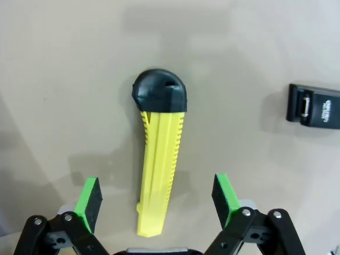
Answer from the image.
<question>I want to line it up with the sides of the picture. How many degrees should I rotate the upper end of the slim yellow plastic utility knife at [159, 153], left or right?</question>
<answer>Turn it left by 4°</answer>
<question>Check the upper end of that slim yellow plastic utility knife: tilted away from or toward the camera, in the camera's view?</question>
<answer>Toward the camera</answer>
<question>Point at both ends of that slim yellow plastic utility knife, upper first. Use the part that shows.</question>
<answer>[165, 69] and [152, 237]</answer>
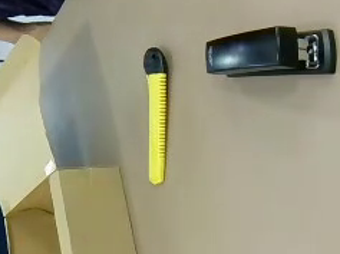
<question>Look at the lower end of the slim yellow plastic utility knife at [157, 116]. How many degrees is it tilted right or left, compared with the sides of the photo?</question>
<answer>Right by 1°</answer>
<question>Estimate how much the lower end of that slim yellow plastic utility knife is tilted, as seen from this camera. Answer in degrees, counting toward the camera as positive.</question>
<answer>-9</answer>
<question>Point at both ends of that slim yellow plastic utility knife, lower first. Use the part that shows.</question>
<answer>[157, 184] and [156, 47]</answer>
